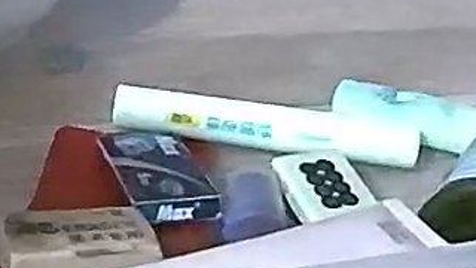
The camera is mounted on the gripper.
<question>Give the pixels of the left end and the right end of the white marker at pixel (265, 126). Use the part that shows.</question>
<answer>(113, 102) and (418, 149)</answer>
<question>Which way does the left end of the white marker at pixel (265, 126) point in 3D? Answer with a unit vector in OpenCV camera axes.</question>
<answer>x=-0.99, y=-0.15, z=-0.08</answer>
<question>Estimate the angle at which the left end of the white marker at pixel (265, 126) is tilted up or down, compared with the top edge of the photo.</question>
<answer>Up by 9°</answer>
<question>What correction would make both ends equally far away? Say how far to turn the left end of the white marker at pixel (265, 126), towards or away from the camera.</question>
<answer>Turn it away from the camera by 6°</answer>
